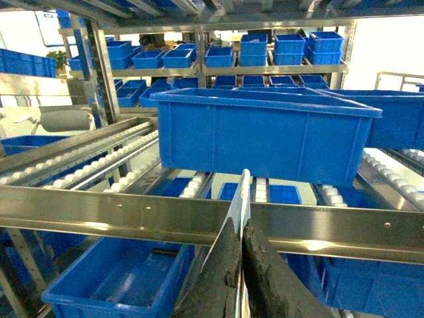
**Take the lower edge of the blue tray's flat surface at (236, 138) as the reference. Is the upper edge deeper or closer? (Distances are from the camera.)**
closer

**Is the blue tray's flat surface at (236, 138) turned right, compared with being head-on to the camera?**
no

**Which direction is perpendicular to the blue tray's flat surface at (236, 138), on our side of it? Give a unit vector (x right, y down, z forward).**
[-0.23, 0.36, -0.91]

